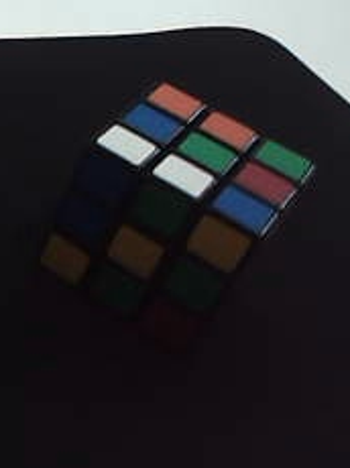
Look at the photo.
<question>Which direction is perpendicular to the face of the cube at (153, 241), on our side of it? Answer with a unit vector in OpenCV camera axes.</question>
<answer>(-0.35, 0.45, -0.82)</answer>
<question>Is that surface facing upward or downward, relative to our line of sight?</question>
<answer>Down</answer>
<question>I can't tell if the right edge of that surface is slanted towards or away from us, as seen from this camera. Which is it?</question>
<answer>Towards</answer>
